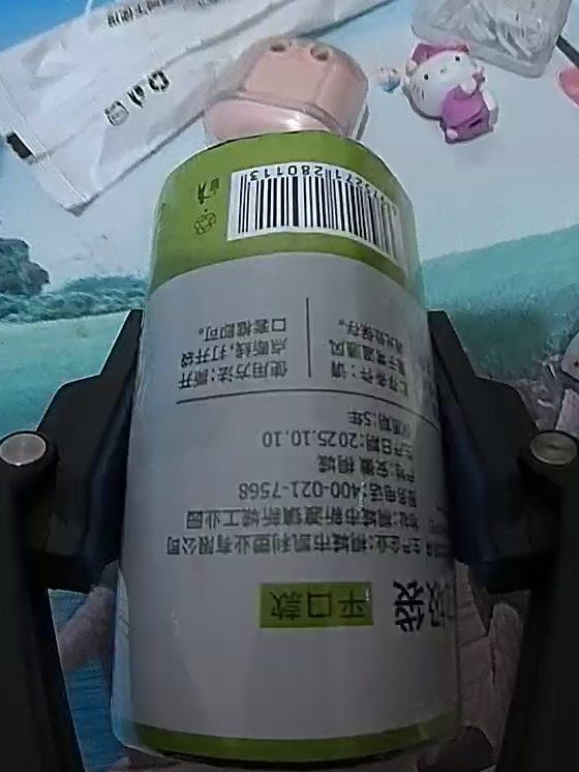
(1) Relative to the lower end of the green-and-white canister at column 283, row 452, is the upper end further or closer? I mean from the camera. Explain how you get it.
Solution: Ends: upper column 281, row 131; lower column 285, row 763
Axis, lower to upper (right, down, forward): (-0.01, -0.94, 0.34)
Result: further
